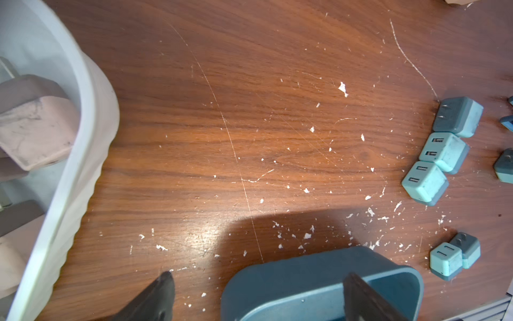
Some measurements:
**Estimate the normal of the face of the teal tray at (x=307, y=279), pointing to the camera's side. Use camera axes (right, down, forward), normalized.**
(-0.02, -1.00, -0.02)

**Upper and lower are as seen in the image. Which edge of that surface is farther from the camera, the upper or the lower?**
the upper edge

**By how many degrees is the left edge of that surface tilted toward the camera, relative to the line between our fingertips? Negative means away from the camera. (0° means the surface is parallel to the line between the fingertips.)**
-1

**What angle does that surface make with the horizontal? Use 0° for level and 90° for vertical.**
80 degrees

